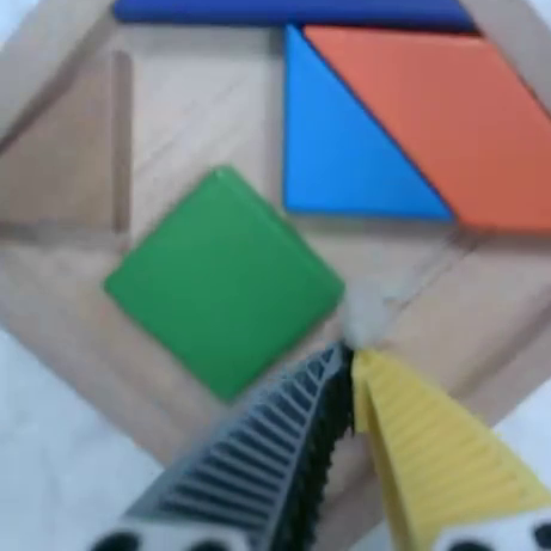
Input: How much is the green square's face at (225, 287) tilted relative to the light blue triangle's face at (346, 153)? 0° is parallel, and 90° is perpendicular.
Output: 1 degree
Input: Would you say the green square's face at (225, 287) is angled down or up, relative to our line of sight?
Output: down
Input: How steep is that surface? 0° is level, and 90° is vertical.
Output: 1 degree
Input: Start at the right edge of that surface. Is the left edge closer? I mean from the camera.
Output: no
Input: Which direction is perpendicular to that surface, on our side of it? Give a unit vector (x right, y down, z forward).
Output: x=-0.19, y=0.22, z=-0.96
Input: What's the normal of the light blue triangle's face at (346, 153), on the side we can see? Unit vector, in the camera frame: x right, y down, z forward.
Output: x=-0.18, y=0.21, z=-0.96
